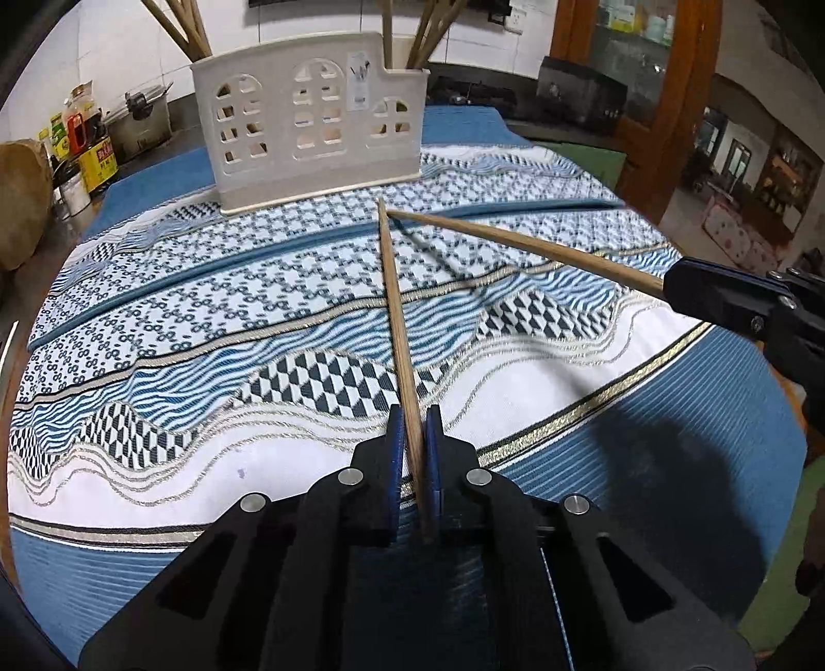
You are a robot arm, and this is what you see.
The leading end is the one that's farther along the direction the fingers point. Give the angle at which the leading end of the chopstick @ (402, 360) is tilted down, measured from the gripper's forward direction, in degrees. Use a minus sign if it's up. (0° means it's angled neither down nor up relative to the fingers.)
-37

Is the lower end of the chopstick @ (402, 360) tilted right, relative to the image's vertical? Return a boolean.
true

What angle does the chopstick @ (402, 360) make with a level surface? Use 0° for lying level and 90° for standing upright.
0°

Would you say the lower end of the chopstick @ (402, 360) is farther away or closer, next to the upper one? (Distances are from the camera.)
closer

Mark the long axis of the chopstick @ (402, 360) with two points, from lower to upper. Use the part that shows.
(427, 520) and (380, 198)

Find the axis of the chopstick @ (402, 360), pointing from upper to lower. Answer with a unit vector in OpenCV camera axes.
x=0.14, y=0.79, z=-0.59

